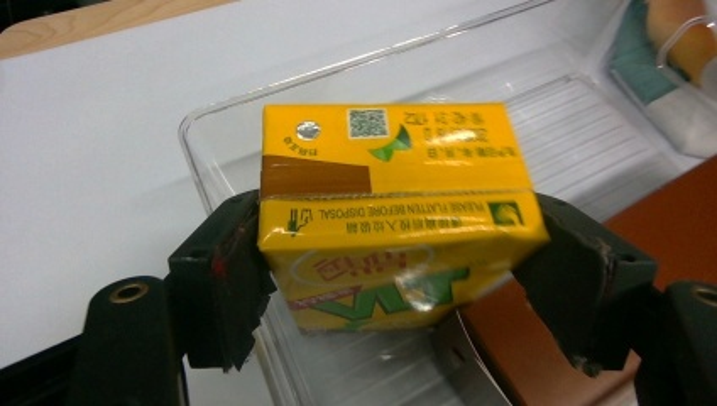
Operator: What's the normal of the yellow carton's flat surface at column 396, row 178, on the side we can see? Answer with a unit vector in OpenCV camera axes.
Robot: x=0.02, y=-0.42, z=-0.90
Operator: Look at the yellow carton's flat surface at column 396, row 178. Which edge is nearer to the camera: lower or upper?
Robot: the lower edge
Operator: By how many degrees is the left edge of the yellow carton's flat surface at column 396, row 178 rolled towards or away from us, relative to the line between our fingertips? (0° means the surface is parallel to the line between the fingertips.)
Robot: 1° towards us
